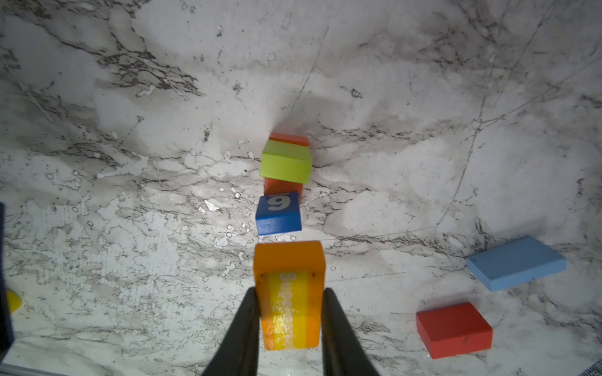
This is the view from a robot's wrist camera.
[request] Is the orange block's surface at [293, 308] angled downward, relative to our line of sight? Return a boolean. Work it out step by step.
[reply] Normal (right, down, forward): x=0.08, y=0.47, z=-0.88
Result: true
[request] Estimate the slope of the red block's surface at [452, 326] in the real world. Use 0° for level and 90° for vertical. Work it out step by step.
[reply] Normal (right, down, forward): x=-0.25, y=-0.86, z=-0.45
Up: x=0.05, y=0.42, z=-0.91
Result: 88°
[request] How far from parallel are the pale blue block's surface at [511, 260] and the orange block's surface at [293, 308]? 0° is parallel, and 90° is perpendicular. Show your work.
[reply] Normal (right, down, forward): x=-0.37, y=-0.82, z=-0.43
Other normal: x=0.08, y=0.47, z=-0.88
Result: 88°
